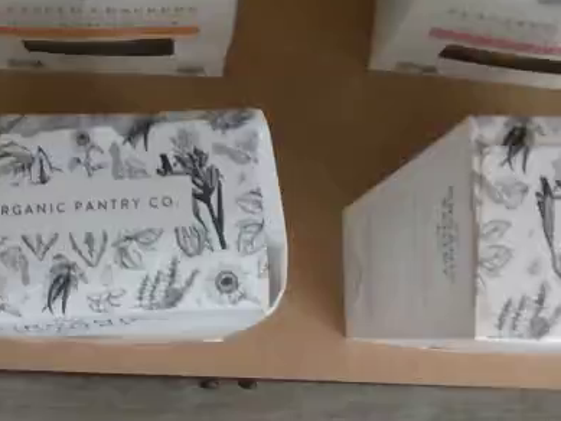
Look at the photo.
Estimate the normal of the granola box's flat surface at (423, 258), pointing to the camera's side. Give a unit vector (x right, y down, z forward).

(-0.99, 0.01, -0.13)

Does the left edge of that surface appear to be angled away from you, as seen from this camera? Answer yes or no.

Yes

